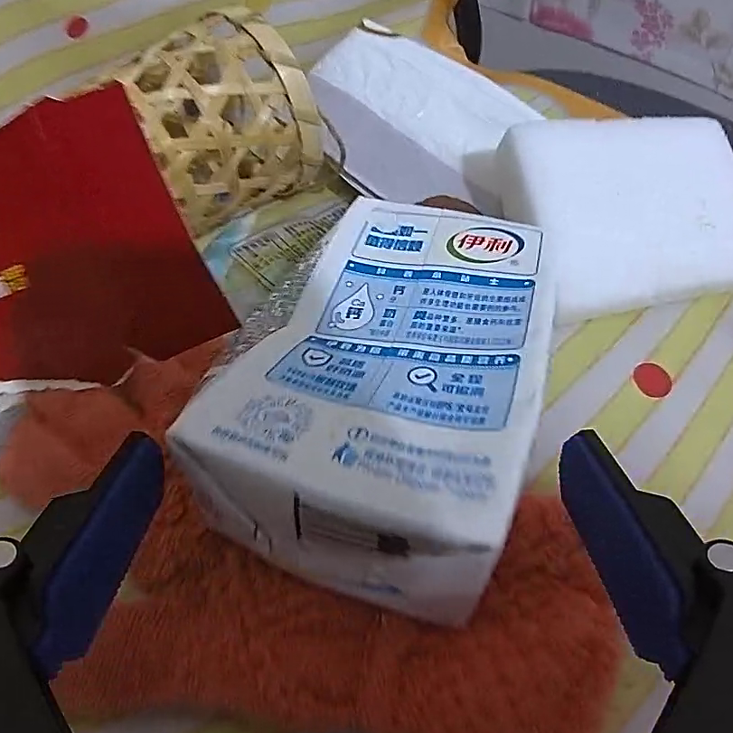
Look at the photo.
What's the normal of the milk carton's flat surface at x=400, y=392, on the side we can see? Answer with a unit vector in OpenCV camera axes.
x=-0.03, y=-0.69, z=-0.73
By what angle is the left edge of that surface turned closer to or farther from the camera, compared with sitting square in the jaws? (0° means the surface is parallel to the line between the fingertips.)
3 degrees farther
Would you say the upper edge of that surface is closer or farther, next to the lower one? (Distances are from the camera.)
farther
